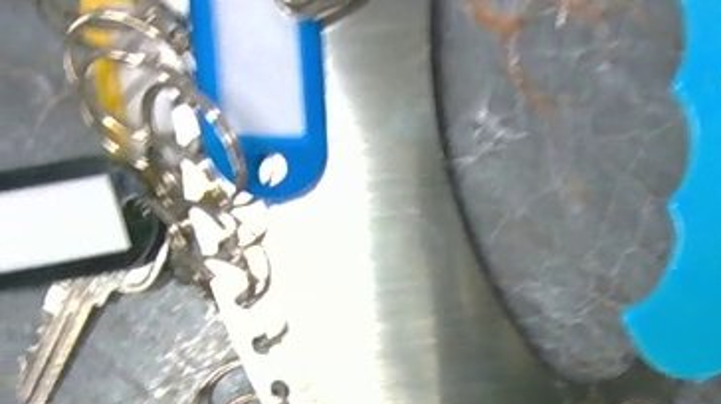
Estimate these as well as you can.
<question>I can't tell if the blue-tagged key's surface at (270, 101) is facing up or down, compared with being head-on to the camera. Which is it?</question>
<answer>Up</answer>
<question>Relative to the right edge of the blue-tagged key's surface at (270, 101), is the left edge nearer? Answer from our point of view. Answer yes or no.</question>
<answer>No</answer>
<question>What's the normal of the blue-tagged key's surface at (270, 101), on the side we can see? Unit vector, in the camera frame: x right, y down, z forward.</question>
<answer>[-0.26, -0.08, -0.96]</answer>
